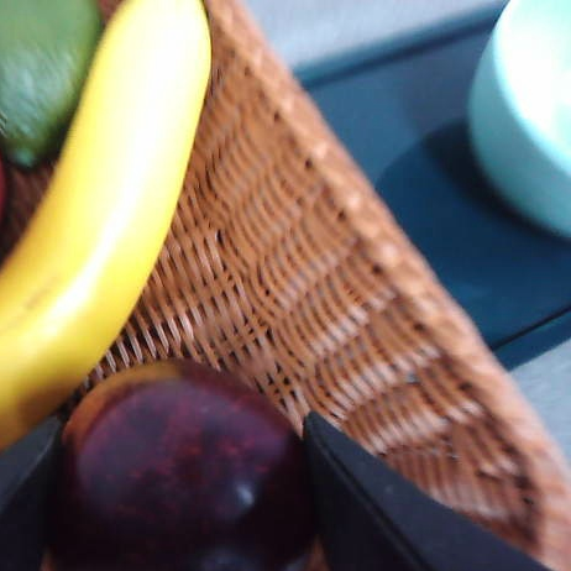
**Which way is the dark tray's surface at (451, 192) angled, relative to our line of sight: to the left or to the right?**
To the right

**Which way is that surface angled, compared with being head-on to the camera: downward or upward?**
Upward

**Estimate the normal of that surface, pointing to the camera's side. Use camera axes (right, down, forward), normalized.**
x=0.24, y=-0.39, z=-0.89

